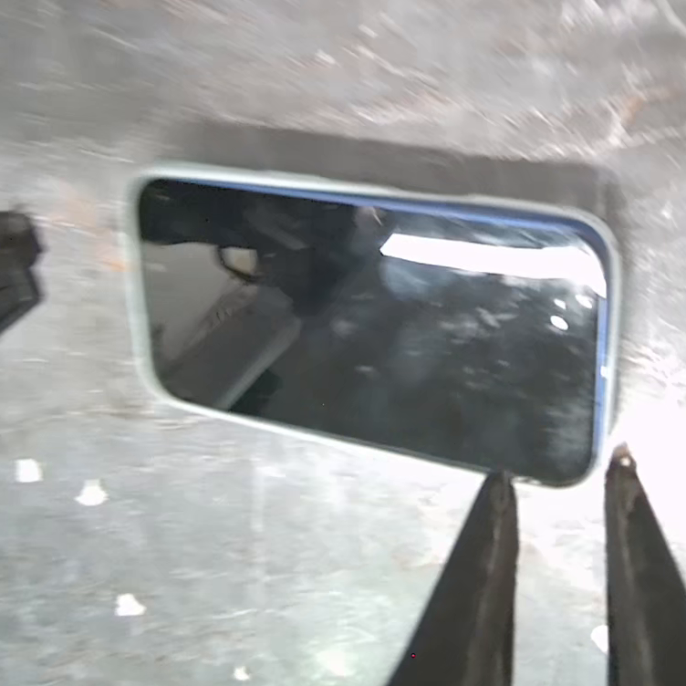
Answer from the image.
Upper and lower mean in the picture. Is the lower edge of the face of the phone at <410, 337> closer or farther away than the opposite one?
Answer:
Farther away.
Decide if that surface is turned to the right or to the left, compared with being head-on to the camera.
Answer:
Left.
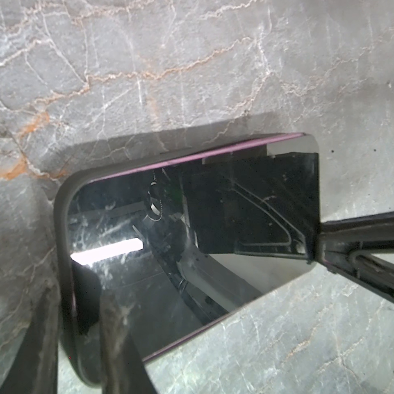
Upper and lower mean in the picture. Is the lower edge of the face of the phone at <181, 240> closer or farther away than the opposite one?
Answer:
Farther away.
